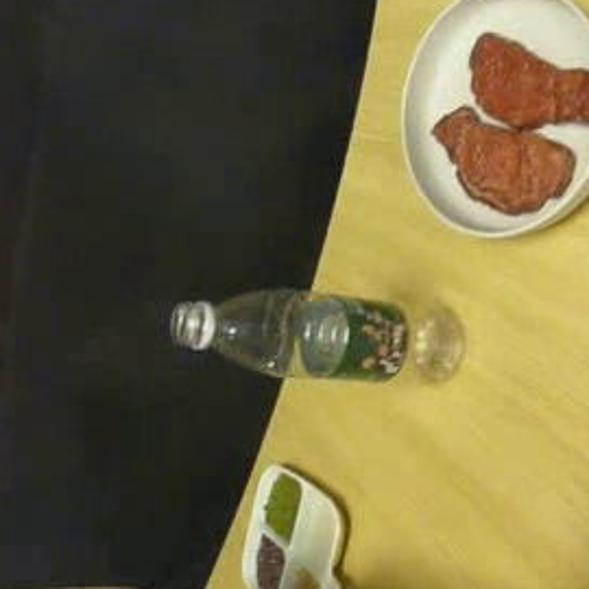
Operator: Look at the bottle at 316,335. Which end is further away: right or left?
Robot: the right end
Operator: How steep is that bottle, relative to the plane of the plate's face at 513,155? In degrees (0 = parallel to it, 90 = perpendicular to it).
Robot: 77 degrees
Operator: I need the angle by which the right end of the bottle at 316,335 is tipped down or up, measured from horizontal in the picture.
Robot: 5 degrees down
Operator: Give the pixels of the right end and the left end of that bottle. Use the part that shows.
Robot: 461,349 and 170,323
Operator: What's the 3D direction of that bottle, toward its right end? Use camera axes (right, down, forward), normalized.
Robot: [0.93, 0.10, 0.36]
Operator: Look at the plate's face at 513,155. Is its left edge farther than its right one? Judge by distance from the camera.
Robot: yes
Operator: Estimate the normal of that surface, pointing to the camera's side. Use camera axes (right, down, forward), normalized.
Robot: [-0.83, -0.03, -0.55]
